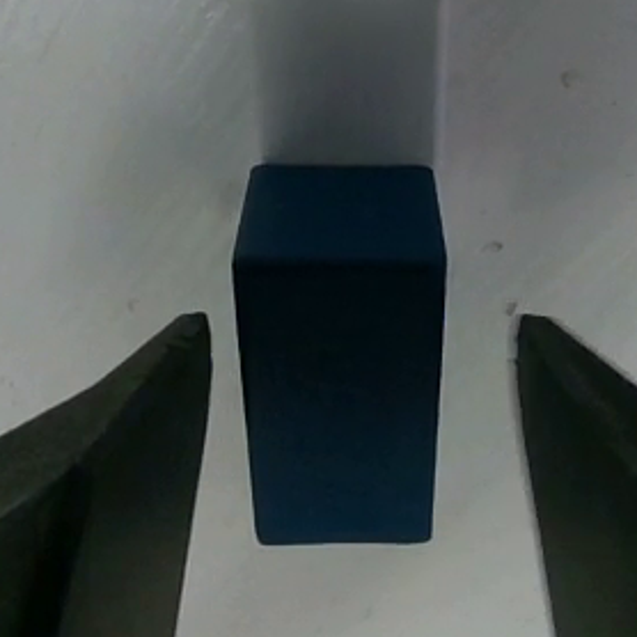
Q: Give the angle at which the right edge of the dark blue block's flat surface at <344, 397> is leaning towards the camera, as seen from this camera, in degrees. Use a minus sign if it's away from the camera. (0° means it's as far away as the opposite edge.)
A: 1
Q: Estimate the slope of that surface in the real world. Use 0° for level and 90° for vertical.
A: 2°
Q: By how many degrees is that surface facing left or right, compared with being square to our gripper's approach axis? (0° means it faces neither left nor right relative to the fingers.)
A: 1° right
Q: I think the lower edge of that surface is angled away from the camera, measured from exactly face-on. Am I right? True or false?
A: true
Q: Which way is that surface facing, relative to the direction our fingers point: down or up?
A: up
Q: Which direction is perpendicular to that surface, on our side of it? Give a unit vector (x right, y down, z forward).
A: x=-0.04, y=0.57, z=-0.82
